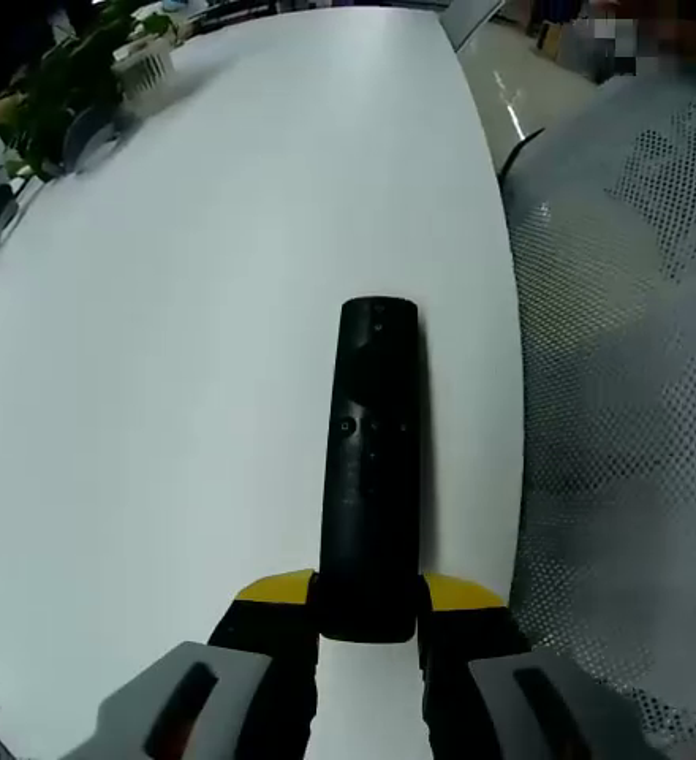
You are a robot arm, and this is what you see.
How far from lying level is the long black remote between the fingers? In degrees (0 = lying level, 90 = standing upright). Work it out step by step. Ends: lower (365, 642); upper (377, 297)
Axis, upper to lower (right, down, forward): [-0.06, 0.91, -0.41]
Up: [-0.07, -0.30, -0.95]
Result: 6 deg
